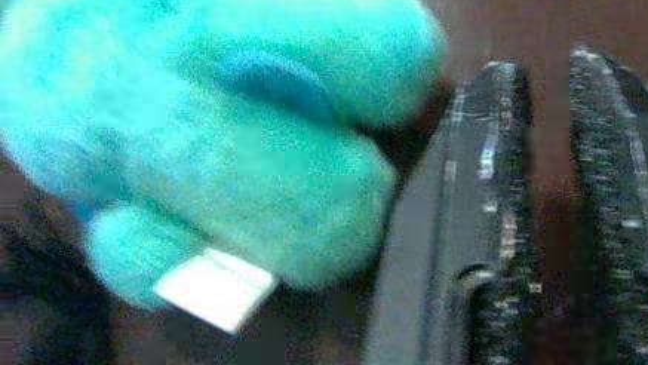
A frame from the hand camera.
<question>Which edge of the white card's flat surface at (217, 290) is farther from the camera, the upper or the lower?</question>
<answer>the upper edge</answer>
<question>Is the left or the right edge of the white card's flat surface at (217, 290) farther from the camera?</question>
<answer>the left edge</answer>
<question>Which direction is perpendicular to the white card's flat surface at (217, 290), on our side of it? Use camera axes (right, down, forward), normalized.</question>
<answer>x=-0.17, y=-0.45, z=-0.88</answer>
